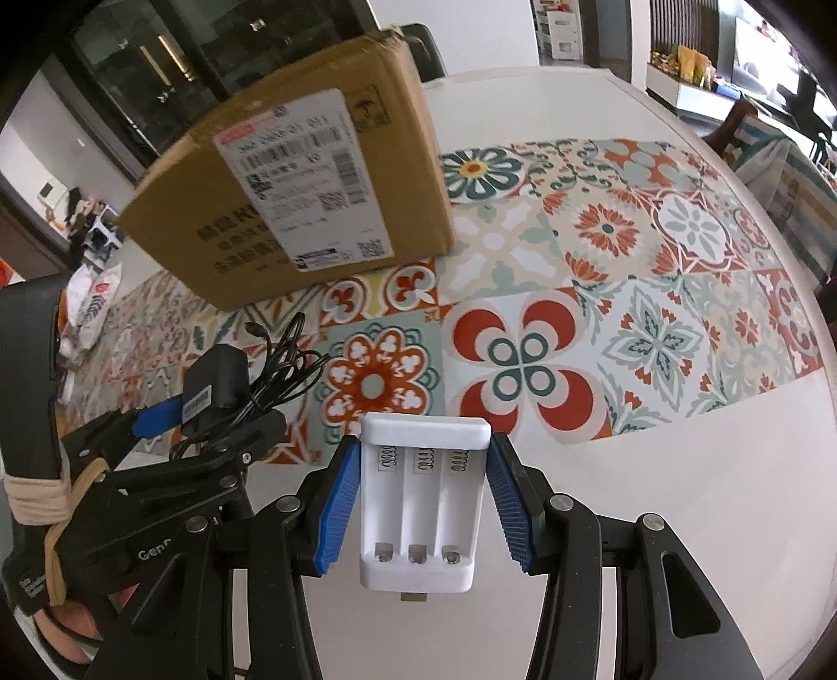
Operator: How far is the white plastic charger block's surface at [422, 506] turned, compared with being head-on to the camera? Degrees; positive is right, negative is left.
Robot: -5
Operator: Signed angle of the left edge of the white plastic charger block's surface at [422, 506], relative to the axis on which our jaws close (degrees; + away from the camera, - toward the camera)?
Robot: 5
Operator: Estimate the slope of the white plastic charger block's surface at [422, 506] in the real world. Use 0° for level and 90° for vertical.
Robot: 21 degrees
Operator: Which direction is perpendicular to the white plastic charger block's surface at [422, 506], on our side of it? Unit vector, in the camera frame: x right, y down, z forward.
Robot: (-0.10, -0.14, -0.99)
